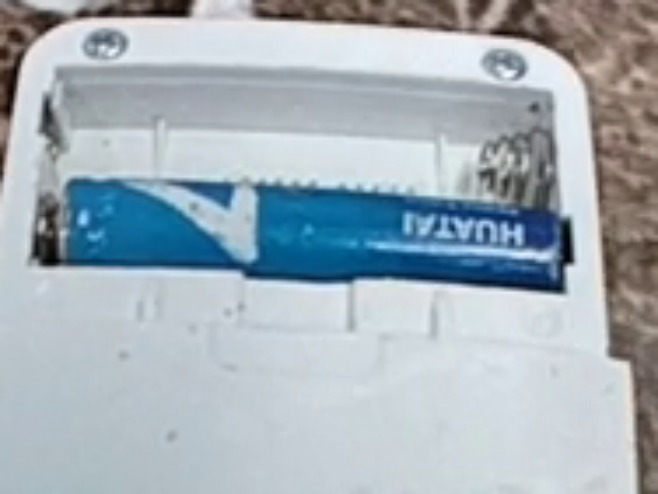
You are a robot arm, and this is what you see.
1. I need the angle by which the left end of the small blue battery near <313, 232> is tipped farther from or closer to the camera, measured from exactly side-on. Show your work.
Ends: left <60, 222>; right <564, 256>
Axis, right to left (right, down, forward): [-1.00, -0.07, -0.06]
Result: 3° closer to the camera
